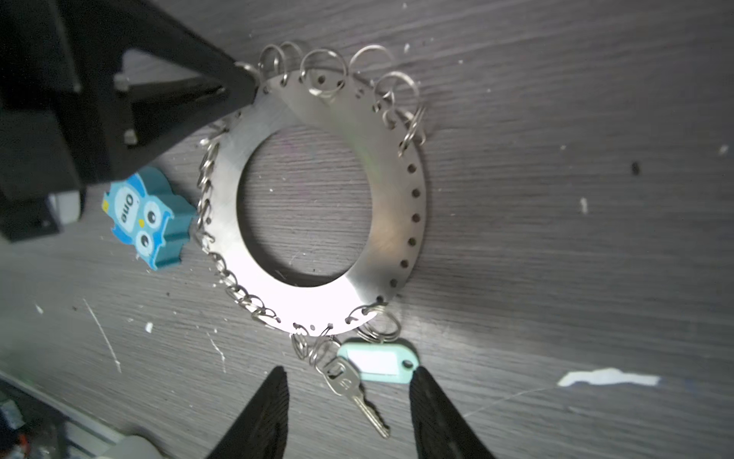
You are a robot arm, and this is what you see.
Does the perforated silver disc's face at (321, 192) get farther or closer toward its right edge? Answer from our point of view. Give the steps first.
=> Normal (right, down, forward): x=-0.30, y=0.13, z=-0.95
Result: Closer
